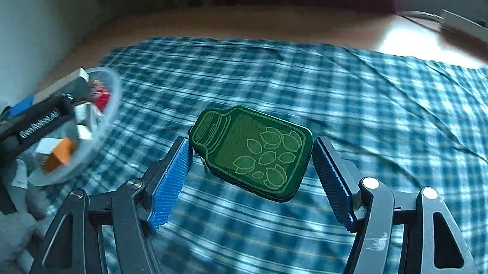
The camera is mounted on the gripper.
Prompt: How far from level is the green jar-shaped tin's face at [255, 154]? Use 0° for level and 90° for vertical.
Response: 13°

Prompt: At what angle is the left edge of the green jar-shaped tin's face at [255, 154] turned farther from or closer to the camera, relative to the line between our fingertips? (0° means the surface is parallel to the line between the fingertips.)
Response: Farther from the camera by 7°

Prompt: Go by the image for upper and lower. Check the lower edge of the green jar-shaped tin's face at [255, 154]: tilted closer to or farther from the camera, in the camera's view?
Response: Closer to the camera

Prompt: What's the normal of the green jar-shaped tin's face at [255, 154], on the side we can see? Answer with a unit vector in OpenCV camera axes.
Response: x=-0.15, y=-0.38, z=-0.91

